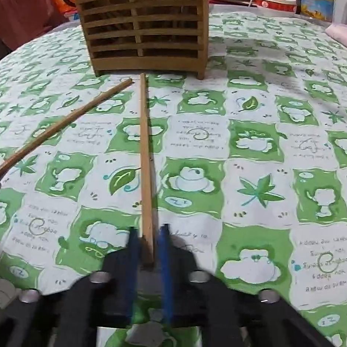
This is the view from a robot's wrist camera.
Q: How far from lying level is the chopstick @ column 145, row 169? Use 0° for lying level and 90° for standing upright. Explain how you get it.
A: Ends: lower column 149, row 265; upper column 143, row 73
Axis, upper to lower (right, down, forward): x=0.10, y=0.78, z=-0.62
Up: x=-0.06, y=-0.62, z=-0.78
Result: 0 degrees.
